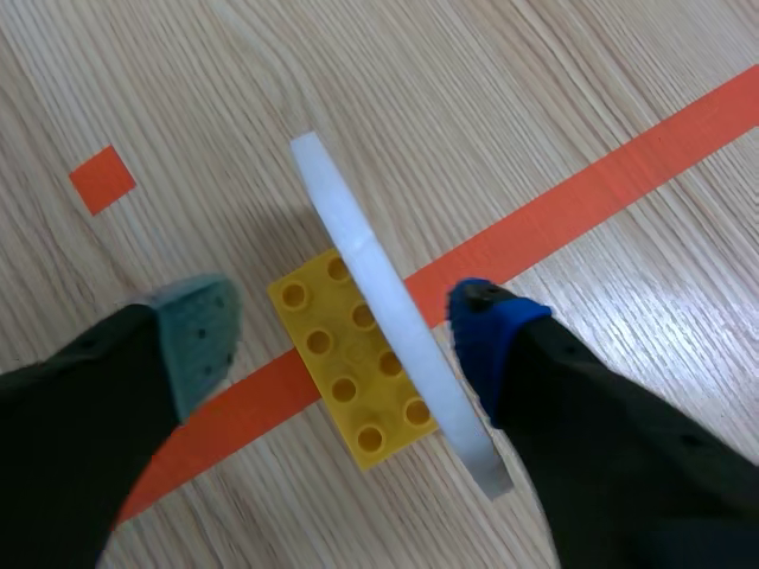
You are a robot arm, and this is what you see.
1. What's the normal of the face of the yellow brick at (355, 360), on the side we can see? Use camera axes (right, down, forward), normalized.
x=-0.09, y=-0.11, z=-0.99
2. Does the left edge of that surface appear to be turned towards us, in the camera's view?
nope
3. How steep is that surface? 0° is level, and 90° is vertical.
5°
